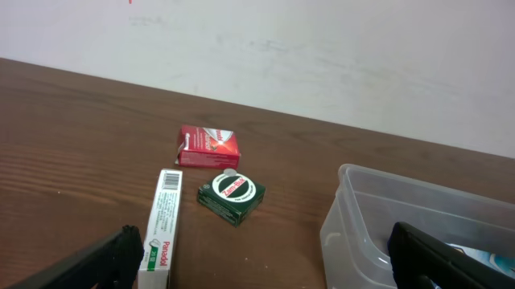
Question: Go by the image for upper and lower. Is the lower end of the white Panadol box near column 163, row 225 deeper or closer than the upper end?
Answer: closer

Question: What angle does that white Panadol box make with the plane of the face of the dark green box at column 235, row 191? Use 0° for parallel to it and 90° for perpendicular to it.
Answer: 4°

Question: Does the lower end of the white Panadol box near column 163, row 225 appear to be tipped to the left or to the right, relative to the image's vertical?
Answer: to the left

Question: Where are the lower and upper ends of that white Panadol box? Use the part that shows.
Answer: column 153, row 288 and column 171, row 169

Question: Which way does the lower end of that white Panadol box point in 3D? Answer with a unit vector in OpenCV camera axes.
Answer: x=0.17, y=0.54, z=-0.82

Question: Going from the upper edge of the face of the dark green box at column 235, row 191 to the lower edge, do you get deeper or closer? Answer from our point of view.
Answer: closer

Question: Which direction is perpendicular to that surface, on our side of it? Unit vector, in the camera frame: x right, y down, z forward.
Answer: x=0.22, y=-0.80, z=-0.56

